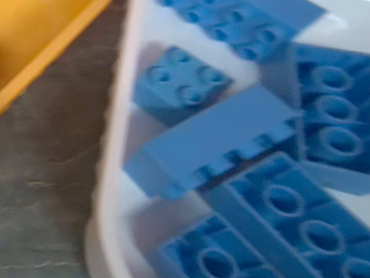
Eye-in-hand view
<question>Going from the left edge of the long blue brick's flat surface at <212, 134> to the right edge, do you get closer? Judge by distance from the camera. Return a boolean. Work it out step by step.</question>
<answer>Normal (right, down, forward): x=0.39, y=-0.35, z=-0.85
Result: false</answer>
